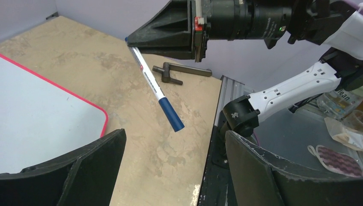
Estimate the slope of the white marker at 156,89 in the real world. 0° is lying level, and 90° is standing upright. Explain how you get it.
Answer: Ends: upper 131,45; lower 179,130
Axis, lower to upper (right, down, forward): [-0.49, -0.82, 0.31]
Up: [0.25, -0.64, -0.73]
Result: 10°
